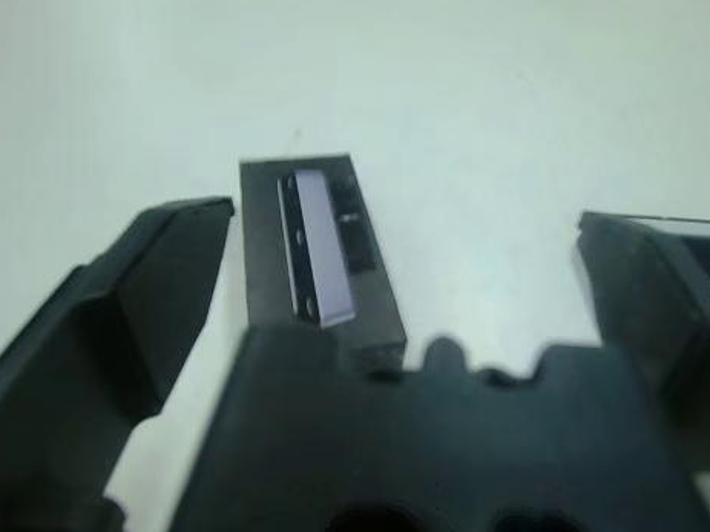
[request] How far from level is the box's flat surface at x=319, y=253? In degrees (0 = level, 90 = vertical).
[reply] 2 degrees
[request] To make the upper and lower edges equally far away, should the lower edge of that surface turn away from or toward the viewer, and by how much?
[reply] Turn it away from the viewer by 40 degrees
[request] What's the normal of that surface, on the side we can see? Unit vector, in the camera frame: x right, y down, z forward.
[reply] (-0.04, -0.62, -0.79)
